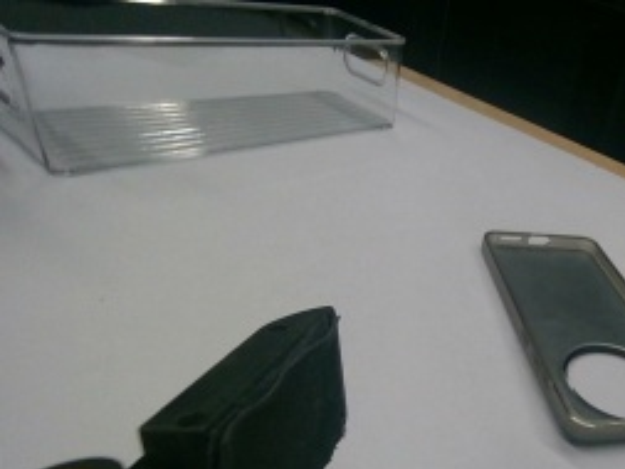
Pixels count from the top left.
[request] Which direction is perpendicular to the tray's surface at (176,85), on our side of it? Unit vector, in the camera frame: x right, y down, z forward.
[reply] x=0.60, y=0.62, z=-0.50
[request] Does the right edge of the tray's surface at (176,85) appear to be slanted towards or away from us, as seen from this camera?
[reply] Away from us.
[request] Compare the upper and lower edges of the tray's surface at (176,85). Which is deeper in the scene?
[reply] The lower edge.
